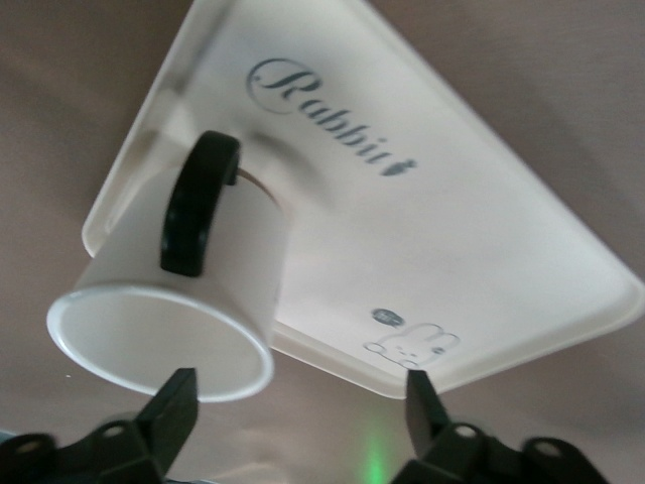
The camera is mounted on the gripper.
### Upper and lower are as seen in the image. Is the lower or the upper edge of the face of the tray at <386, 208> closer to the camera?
The upper edge

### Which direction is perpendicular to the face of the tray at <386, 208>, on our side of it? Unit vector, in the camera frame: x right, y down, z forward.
x=-0.07, y=0.71, z=-0.70

